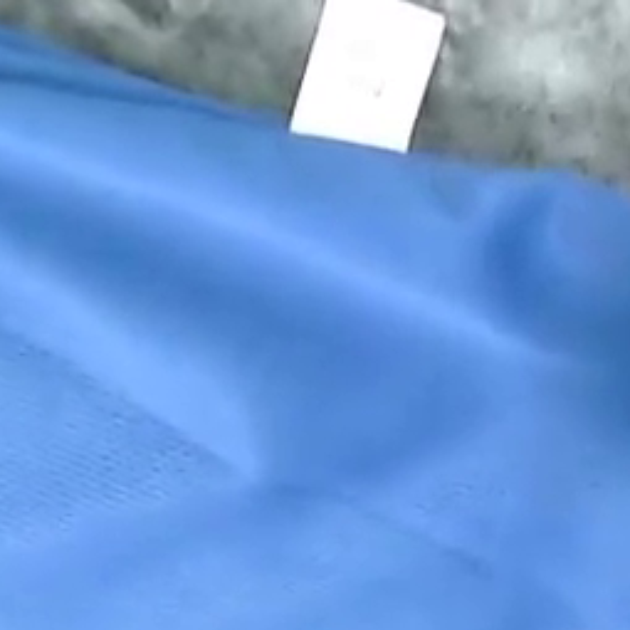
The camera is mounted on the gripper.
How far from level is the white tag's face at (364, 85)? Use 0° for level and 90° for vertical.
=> 1 degree.
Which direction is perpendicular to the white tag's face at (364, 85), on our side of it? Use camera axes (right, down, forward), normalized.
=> (-0.13, 0.28, -0.95)
